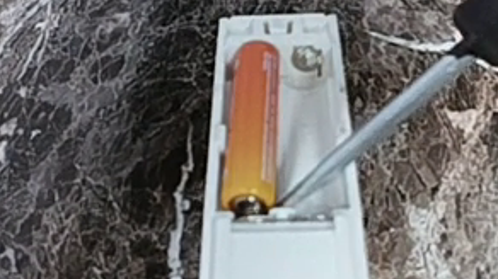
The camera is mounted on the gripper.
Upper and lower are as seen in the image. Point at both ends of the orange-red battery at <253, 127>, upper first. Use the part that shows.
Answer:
<256, 41> and <250, 214>
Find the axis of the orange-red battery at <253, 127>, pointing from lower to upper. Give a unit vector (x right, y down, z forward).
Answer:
[0.03, -0.77, 0.64]
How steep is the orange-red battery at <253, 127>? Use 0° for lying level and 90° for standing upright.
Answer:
19°
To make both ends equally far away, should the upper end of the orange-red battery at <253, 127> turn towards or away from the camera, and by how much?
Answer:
turn it 42° towards the camera
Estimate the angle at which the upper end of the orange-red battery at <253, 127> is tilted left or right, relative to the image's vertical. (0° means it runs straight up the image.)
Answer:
2° right
